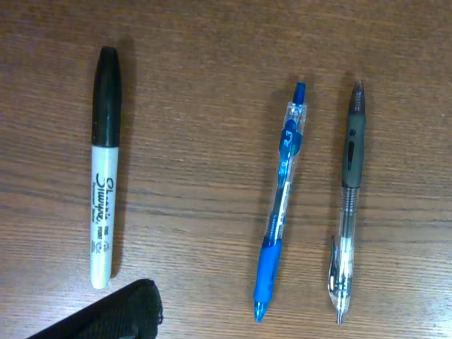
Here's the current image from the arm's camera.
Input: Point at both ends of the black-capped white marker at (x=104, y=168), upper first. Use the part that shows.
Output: (x=108, y=46) and (x=101, y=288)
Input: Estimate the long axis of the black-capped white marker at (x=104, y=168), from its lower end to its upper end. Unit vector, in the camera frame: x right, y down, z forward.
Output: (0.11, -0.97, -0.22)
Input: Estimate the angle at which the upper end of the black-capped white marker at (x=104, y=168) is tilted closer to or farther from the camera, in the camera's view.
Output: 15° closer
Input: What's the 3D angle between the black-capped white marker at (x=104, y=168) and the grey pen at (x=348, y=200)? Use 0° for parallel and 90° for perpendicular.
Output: 6°
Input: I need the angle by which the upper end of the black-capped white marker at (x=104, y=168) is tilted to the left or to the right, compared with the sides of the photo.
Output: 2° right
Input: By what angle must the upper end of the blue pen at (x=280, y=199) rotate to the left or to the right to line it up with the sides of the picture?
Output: Turn it 10° left
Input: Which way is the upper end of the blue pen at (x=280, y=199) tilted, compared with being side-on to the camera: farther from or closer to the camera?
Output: Closer
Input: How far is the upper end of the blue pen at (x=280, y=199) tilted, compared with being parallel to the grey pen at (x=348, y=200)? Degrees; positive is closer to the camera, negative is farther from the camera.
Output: 0
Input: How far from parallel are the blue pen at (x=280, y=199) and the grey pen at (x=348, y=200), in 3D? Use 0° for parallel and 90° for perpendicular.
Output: 7°
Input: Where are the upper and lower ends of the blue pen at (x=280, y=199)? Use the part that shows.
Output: (x=302, y=82) and (x=258, y=321)
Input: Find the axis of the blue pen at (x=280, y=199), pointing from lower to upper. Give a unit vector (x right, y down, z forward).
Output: (0.14, -0.96, -0.24)
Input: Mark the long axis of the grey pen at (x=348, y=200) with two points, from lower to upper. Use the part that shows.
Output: (x=336, y=323) and (x=360, y=81)
